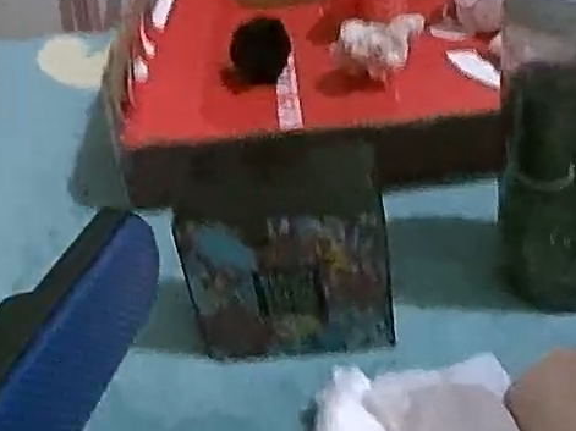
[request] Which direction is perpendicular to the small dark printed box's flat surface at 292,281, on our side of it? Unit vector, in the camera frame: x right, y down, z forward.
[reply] x=0.01, y=0.59, z=-0.81
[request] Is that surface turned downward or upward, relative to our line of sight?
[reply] downward
